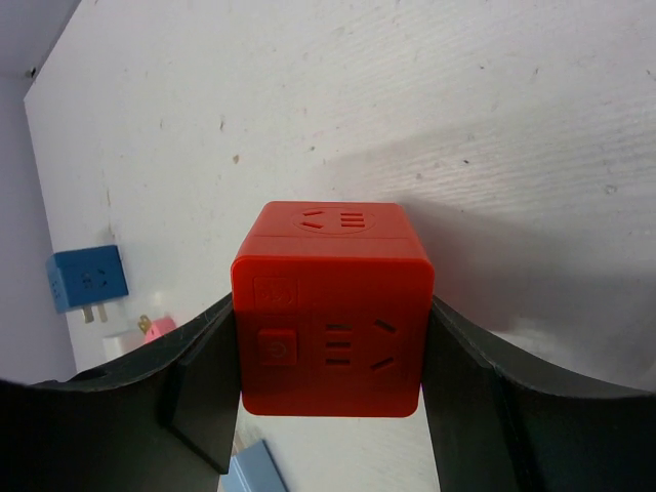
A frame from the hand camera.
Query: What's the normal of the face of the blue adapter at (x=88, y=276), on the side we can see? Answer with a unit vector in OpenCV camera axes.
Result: [0.66, -0.17, -0.73]
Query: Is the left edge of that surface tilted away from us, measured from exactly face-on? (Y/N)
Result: N
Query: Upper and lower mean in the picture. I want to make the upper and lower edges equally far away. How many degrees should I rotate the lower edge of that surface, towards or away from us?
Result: turn it 7 degrees away from us
